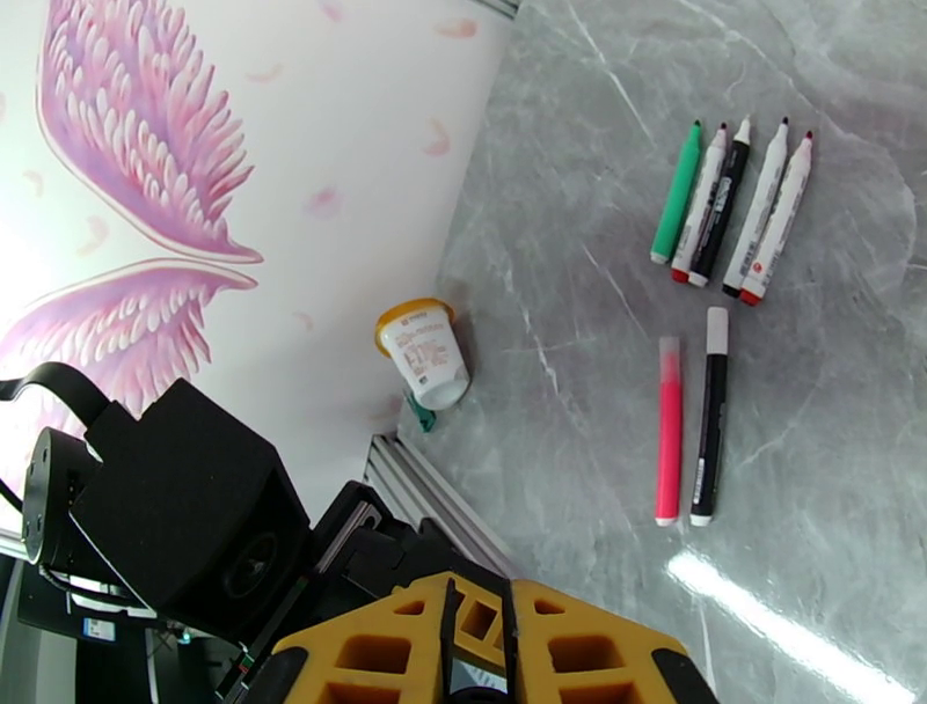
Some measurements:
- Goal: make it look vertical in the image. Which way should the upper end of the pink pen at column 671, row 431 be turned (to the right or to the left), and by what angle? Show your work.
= Ends: upper column 669, row 337; lower column 667, row 525
Result: Turn it left by 1°
